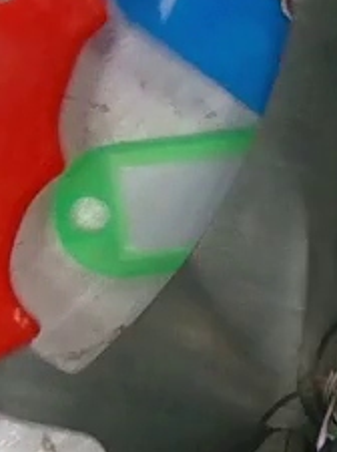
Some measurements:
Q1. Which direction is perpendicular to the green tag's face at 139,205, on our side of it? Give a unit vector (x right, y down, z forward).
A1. (-0.05, 0.13, -0.99)

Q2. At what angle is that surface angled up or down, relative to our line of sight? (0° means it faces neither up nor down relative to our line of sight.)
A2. Down by 6 degrees.

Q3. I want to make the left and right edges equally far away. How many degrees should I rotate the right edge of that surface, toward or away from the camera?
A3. Turn it away from the camera by 5 degrees.

